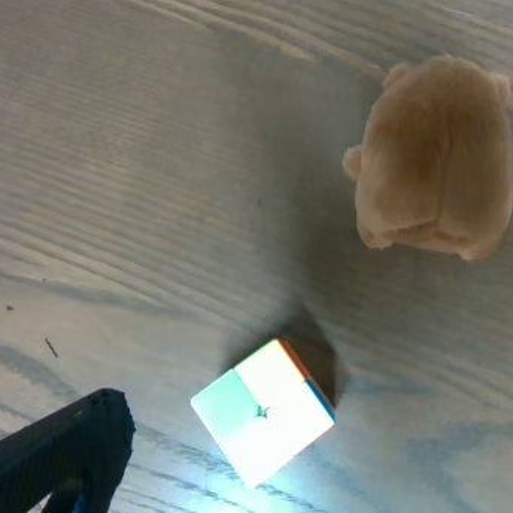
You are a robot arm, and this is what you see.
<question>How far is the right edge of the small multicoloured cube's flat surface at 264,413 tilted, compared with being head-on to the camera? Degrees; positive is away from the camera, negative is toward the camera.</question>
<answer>-8</answer>
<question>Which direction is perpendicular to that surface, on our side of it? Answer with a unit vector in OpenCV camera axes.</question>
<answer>(-0.16, -0.20, -0.97)</answer>
